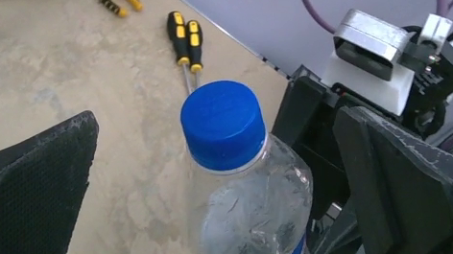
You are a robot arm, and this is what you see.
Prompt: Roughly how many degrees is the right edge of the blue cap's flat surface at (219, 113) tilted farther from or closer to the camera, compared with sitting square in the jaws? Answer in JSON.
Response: {"direction": "closer", "degrees": 3}

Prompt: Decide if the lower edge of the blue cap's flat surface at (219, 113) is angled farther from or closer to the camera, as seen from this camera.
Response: closer

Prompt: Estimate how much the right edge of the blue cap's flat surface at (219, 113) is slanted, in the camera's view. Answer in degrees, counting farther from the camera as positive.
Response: -6

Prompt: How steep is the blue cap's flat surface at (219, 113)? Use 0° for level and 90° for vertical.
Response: 35°

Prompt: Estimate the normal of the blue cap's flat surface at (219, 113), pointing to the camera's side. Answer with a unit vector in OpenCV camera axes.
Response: (-0.08, -0.51, -0.85)

